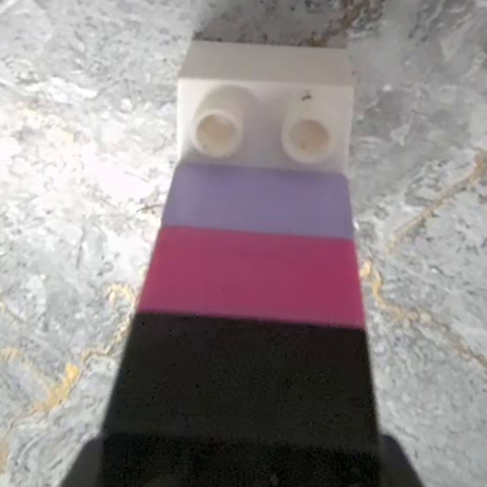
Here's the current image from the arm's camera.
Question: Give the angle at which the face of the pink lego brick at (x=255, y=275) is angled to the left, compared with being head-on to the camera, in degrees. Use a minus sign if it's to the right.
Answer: -3

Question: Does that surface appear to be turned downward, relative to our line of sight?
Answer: No

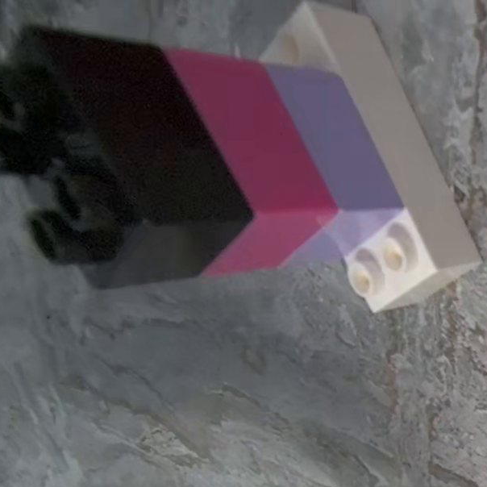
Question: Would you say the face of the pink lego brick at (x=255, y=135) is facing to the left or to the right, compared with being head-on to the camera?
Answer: Right

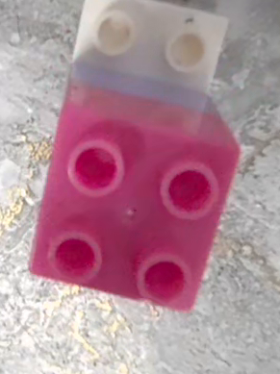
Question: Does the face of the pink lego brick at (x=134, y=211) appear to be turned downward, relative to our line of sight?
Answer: Yes

